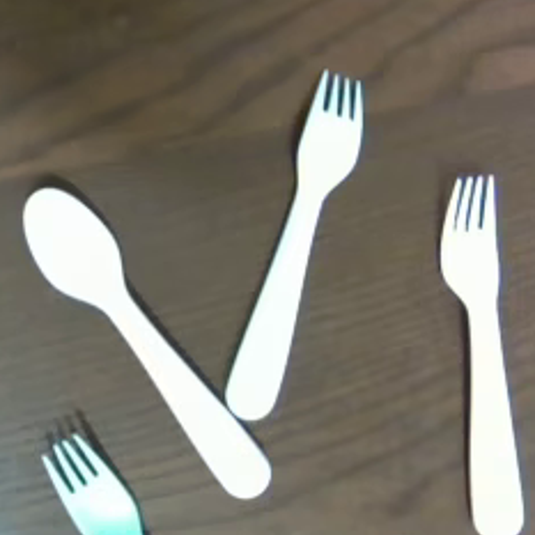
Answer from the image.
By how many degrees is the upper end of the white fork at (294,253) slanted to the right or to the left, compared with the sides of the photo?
to the right by 18°
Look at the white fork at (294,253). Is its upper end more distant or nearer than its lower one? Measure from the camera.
more distant
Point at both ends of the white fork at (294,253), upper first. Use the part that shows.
(350,76) and (241,418)
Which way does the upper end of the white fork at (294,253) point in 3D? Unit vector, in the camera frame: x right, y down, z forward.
[0.28, -0.94, 0.20]
